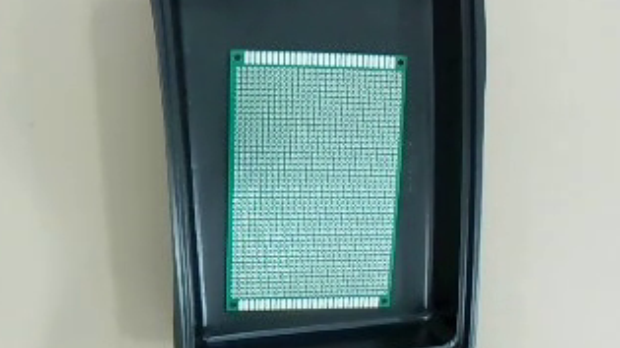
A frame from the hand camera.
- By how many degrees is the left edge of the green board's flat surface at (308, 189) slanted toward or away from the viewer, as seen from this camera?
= 12 degrees toward
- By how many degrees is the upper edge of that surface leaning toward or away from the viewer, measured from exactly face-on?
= 12 degrees toward
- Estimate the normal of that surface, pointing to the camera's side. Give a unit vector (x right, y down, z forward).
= x=0.21, y=0.19, z=-0.96
